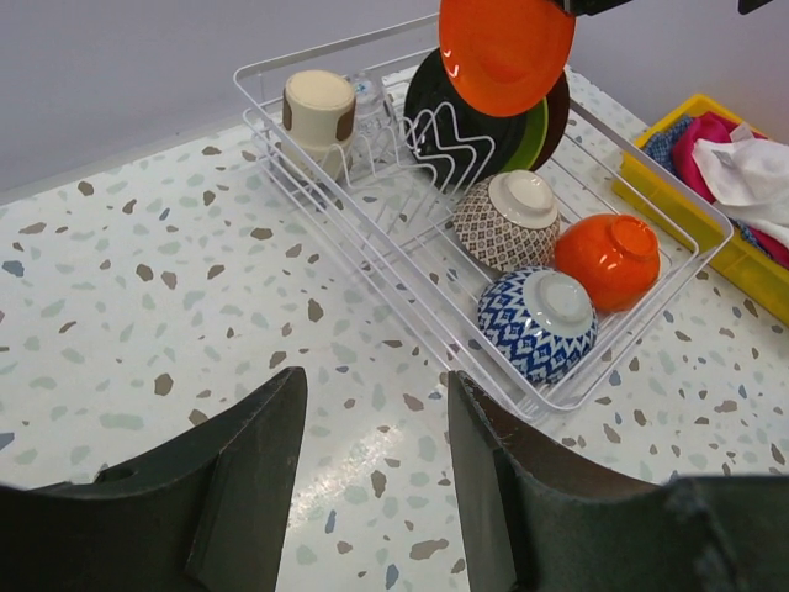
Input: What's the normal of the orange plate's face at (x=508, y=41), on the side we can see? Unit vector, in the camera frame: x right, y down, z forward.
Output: [-0.80, 0.41, -0.45]
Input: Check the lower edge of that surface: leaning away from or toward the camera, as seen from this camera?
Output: Away from the camera
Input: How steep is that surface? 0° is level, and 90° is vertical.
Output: 90°
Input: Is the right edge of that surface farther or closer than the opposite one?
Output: Closer
